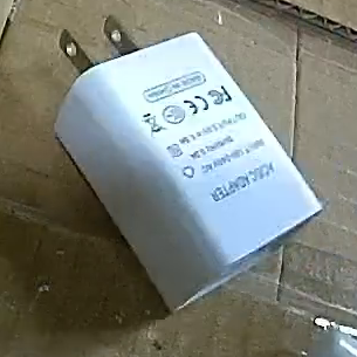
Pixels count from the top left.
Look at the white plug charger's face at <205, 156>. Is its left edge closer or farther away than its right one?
Closer.
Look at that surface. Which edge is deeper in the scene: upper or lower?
Upper.
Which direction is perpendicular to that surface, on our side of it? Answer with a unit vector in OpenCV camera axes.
[0.39, -0.48, -0.78]
